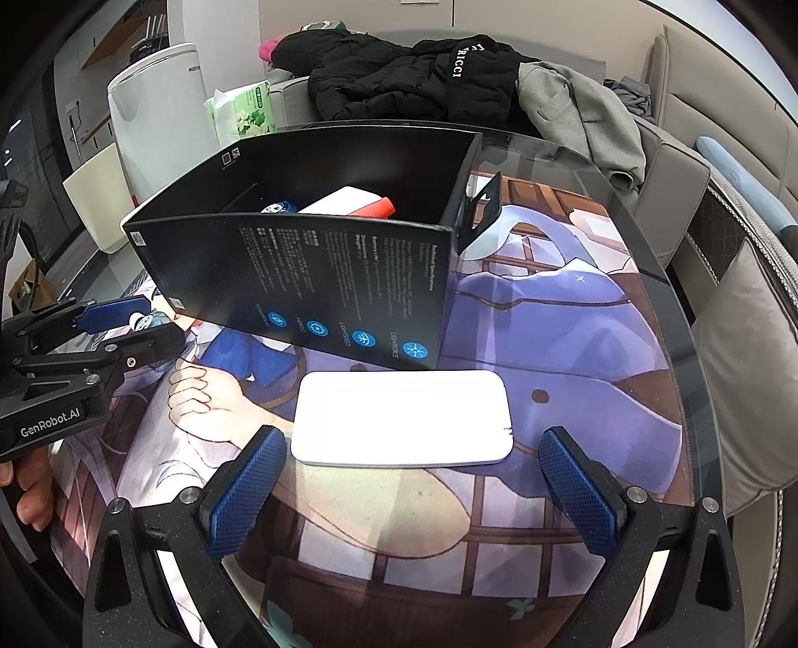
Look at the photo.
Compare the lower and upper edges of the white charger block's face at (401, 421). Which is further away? Upper
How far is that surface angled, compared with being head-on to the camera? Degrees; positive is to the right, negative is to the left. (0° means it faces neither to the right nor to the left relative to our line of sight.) -2
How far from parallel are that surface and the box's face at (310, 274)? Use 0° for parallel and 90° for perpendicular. 87°
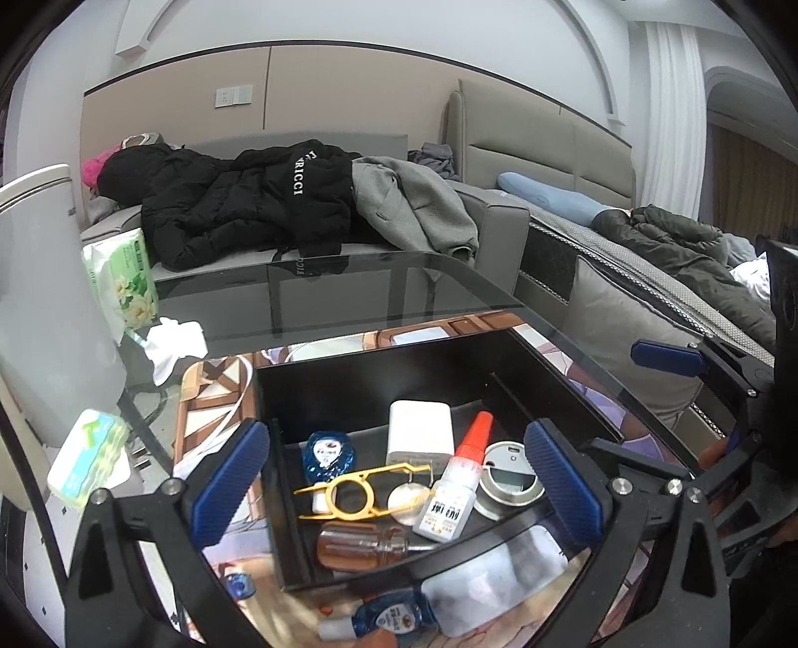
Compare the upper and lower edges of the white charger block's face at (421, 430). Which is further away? Upper
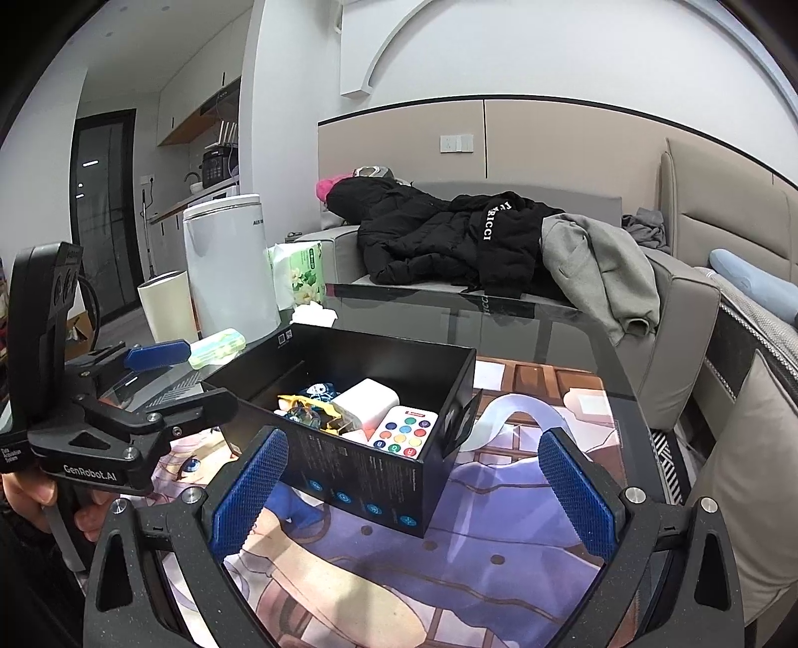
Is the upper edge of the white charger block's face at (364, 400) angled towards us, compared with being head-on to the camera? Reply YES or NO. NO
